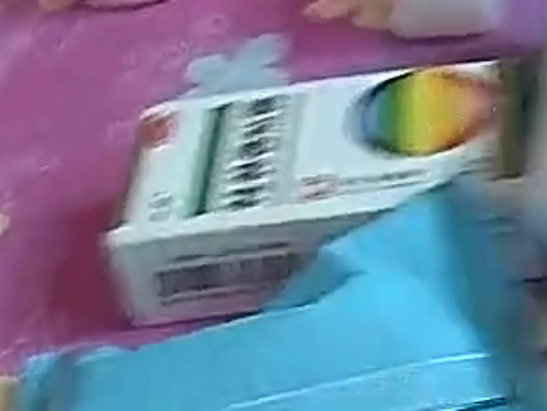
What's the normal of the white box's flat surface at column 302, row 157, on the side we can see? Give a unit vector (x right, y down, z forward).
[-0.22, -0.73, -0.64]
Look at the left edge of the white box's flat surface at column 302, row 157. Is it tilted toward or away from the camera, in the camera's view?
Away
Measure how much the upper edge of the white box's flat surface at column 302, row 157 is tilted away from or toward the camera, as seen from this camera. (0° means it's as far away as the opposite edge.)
Away by 51 deg
